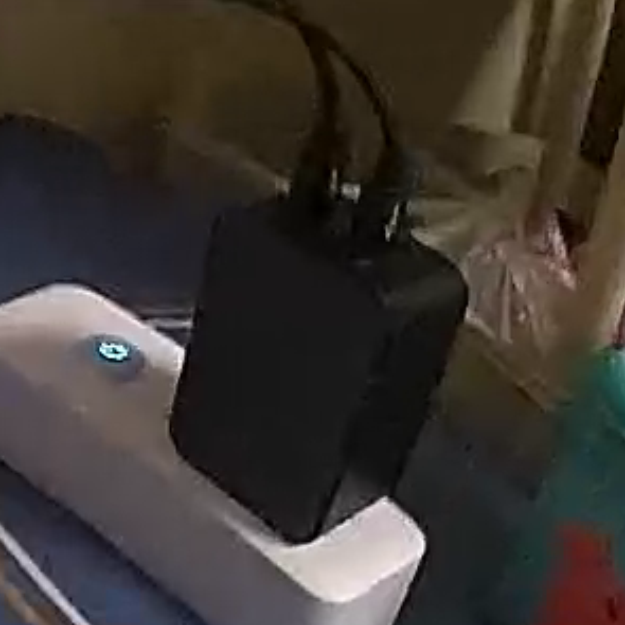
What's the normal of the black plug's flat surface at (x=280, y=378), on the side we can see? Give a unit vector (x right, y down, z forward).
(-0.50, 0.27, -0.82)
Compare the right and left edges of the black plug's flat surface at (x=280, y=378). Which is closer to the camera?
The right edge
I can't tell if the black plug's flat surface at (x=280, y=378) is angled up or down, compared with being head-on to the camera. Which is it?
Down
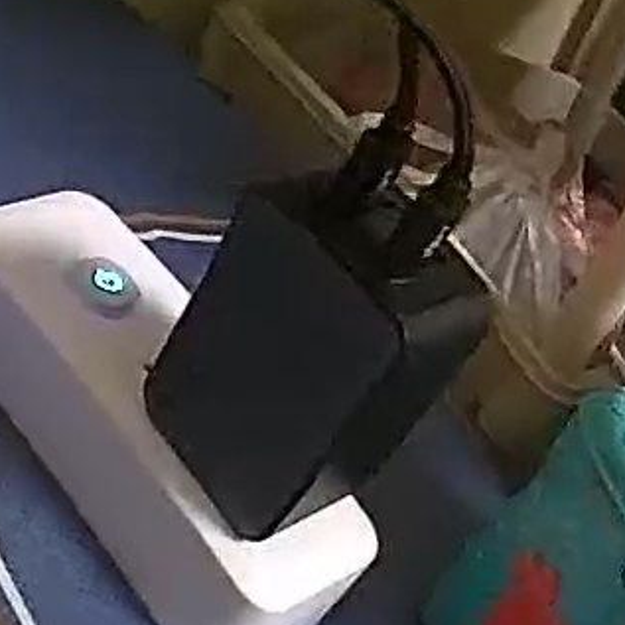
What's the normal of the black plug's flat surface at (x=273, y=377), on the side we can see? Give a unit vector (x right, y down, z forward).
(-0.56, 0.25, -0.79)
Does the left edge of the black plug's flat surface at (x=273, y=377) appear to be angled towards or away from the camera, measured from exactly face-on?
Away from the camera
